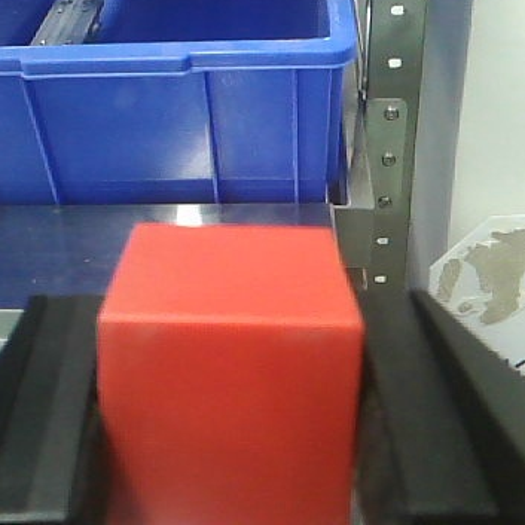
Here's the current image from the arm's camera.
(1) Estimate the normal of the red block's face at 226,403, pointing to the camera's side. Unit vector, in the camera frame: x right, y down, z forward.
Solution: x=0.10, y=0.54, z=-0.83
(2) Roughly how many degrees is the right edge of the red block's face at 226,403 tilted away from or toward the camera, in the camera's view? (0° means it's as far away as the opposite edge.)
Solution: away by 4 degrees
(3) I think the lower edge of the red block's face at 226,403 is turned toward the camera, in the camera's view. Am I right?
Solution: no
